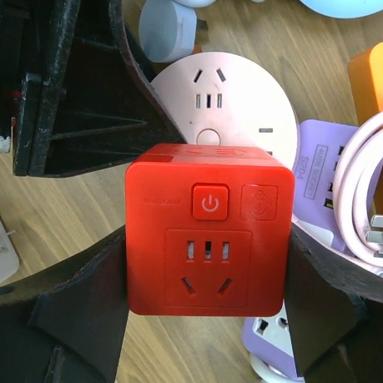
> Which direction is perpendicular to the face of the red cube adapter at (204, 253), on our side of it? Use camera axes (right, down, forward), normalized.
[-0.07, 0.14, -0.99]
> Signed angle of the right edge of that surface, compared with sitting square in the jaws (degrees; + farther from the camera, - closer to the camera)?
1
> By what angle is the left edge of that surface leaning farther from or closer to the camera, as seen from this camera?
farther from the camera by 2°
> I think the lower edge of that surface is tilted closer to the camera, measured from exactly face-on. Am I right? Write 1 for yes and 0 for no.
0
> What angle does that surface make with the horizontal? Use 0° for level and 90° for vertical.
2°
